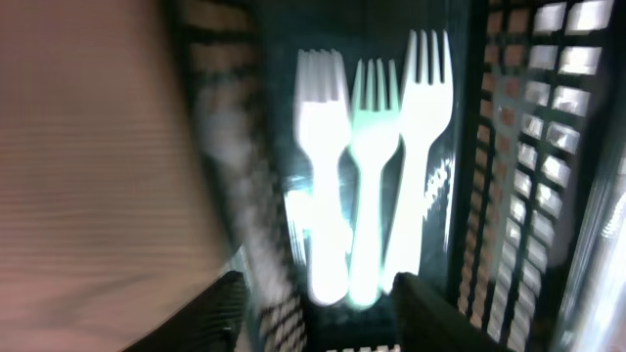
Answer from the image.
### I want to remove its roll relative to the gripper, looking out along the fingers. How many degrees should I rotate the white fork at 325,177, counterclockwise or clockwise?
Turn it CW by 3°.

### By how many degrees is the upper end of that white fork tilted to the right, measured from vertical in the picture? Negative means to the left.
-2

